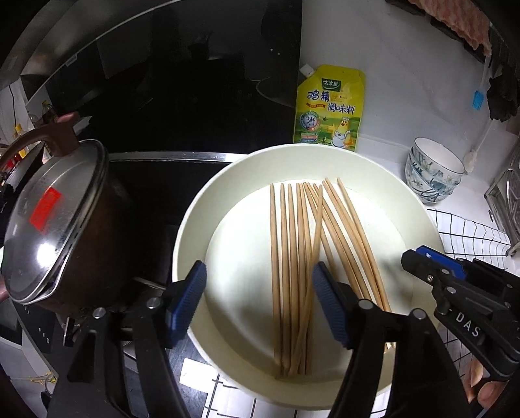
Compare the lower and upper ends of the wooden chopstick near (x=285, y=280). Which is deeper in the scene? The upper end
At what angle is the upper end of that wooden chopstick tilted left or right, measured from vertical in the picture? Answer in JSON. {"direction": "left", "degrees": 1}
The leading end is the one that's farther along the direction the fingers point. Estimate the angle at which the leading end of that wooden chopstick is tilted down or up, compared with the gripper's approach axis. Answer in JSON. {"direction": "up", "degrees": 39}
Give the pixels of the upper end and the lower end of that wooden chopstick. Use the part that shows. (x=281, y=183) and (x=285, y=375)
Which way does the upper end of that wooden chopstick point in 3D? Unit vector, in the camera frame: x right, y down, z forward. x=0.03, y=-0.80, z=0.60
